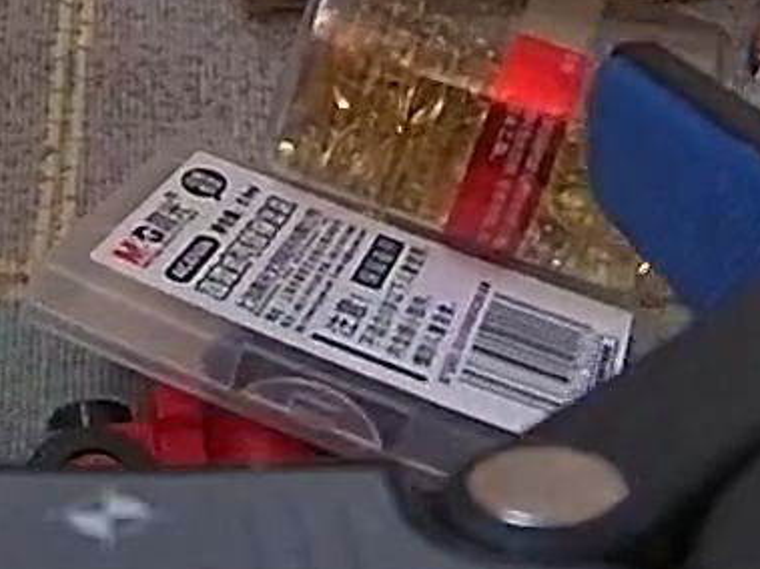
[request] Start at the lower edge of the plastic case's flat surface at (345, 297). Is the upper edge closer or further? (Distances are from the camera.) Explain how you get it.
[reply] Normal (right, down, forward): x=0.30, y=-0.81, z=-0.50
Result: further
